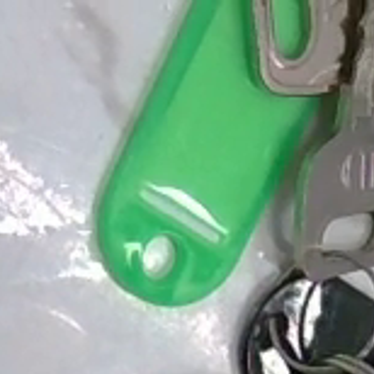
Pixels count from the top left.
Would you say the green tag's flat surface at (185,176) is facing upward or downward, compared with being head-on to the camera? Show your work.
Normal (right, down, forward): (0.45, 0.14, -0.88)
Result: Down.
